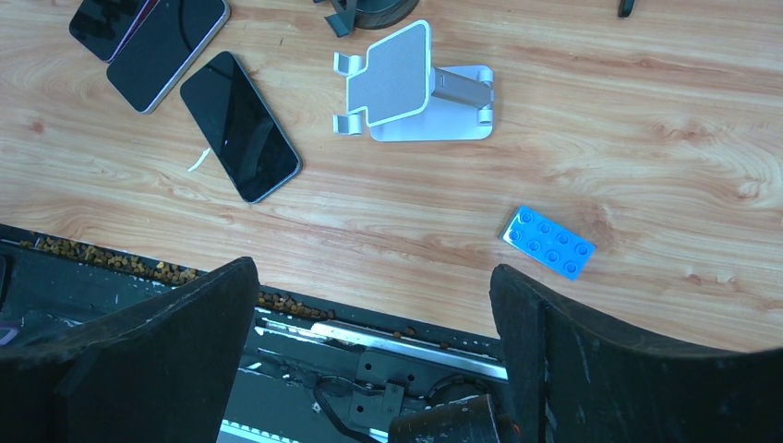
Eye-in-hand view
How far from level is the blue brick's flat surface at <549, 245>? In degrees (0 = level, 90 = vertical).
5 deg
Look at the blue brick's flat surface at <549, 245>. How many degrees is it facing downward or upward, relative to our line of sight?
downward by 4 deg
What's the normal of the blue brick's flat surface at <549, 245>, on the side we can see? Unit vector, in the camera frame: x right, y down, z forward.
(-0.25, 0.01, -0.97)
